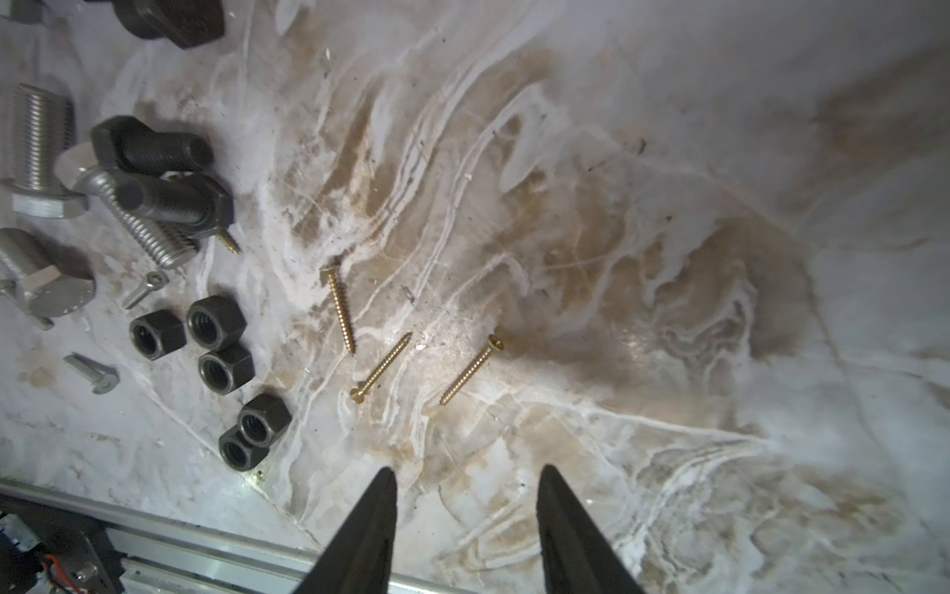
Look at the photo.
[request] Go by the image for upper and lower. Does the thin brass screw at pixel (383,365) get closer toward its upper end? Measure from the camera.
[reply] Yes.
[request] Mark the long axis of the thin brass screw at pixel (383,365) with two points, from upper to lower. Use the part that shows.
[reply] (411,333) and (353,400)
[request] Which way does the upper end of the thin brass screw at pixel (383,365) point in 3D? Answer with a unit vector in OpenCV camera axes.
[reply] (0.66, -0.67, -0.35)
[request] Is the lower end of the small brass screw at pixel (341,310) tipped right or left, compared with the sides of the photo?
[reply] Right.
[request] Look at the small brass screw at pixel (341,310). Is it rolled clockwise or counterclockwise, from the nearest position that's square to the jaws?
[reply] Counterclockwise.
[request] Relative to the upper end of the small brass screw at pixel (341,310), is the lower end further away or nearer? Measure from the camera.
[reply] Further away.
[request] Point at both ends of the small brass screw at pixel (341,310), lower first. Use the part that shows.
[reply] (353,354) and (329,264)
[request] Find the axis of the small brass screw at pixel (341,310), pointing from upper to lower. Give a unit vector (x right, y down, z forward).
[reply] (0.17, 0.96, 0.24)
